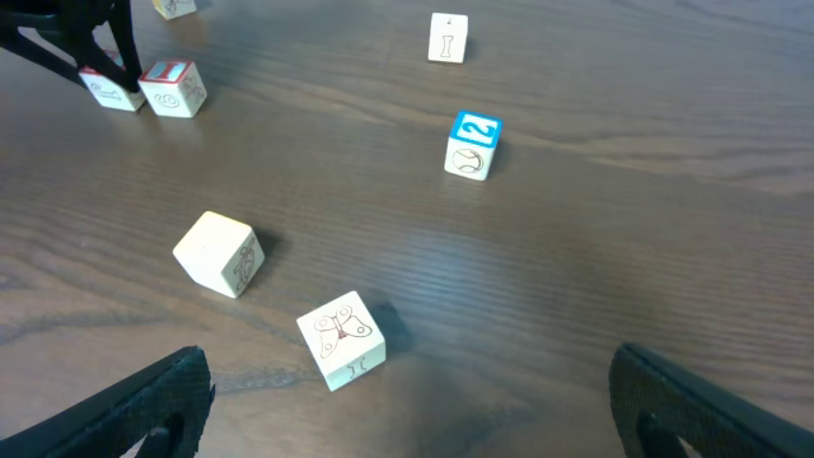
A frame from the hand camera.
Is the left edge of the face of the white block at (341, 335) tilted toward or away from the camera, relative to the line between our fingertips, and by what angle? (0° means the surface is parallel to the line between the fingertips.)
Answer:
toward the camera by 4 degrees
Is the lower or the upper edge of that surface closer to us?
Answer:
the lower edge
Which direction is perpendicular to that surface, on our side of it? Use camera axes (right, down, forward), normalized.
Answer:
(0.07, -0.51, -0.86)
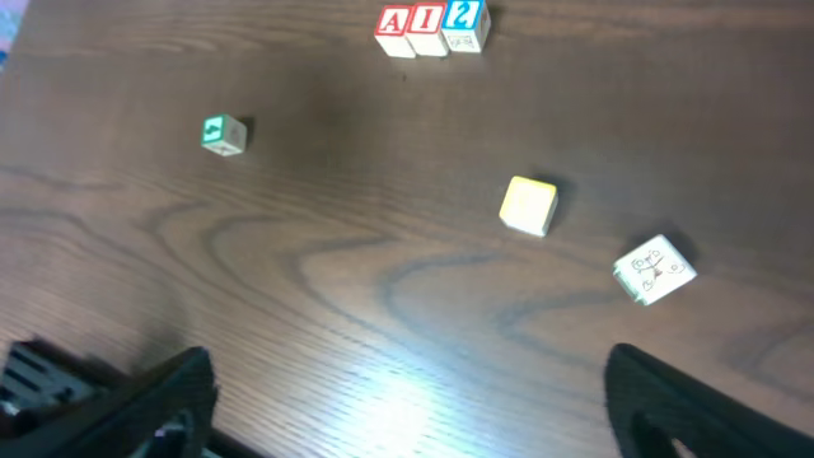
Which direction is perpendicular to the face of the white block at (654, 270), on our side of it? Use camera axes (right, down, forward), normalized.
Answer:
(-0.35, -0.15, -0.93)
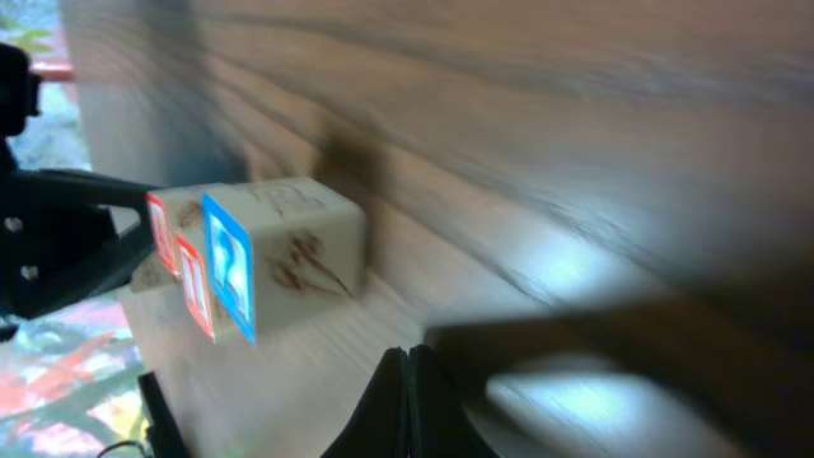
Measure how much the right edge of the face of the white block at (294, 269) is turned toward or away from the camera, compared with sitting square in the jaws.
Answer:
away from the camera by 36 degrees
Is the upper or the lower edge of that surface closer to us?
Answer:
the upper edge
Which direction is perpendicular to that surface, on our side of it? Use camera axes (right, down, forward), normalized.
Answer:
(0.59, 0.34, -0.73)
